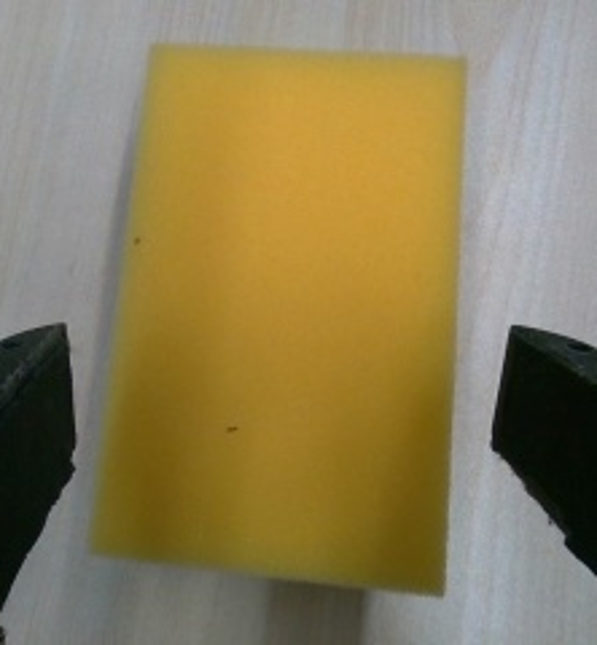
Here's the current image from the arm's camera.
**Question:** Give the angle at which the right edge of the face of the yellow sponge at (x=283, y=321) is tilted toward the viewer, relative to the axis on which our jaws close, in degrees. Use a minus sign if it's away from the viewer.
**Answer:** 3

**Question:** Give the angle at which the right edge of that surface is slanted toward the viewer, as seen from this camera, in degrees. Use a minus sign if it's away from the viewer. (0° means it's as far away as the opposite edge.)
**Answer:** -2

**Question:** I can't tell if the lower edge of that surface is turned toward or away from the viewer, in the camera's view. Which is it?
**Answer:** Toward the viewer

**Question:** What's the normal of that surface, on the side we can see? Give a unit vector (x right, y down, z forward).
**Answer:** [0.05, -0.15, -0.99]

